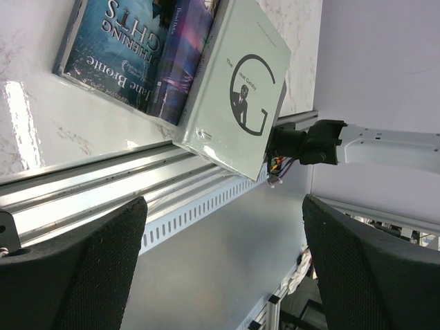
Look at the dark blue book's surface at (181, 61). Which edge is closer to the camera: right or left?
Left
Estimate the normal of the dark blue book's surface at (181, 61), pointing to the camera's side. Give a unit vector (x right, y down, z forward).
(0.90, 0.22, -0.38)
